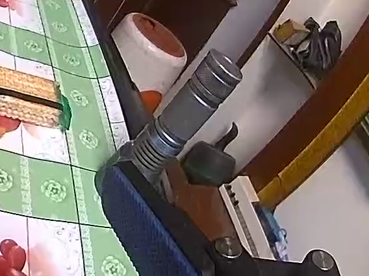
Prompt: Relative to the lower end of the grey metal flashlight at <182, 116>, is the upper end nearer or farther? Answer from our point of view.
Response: nearer

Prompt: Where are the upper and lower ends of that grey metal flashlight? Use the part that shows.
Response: <228, 57> and <131, 172>

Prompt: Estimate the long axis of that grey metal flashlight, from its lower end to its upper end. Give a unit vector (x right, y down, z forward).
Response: x=0.64, y=-0.66, z=-0.40

